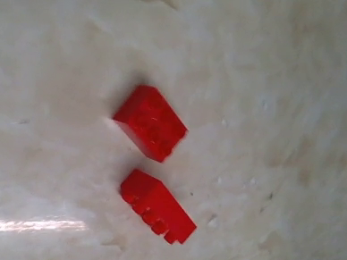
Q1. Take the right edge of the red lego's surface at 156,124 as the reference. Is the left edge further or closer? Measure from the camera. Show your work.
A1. Normal (right, down, forward): (0.64, 0.19, -0.74)
Result: closer

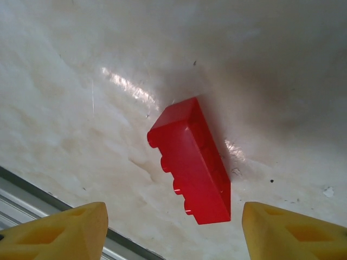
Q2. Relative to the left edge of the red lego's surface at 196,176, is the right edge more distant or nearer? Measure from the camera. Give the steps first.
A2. Normal (right, down, forward): (-0.22, 0.45, -0.87)
Result: nearer

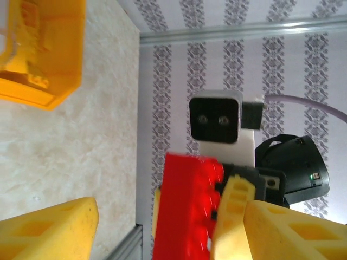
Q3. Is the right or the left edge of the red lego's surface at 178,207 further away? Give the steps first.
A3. Normal (right, down, forward): (-0.39, -0.15, -0.91)
Result: left

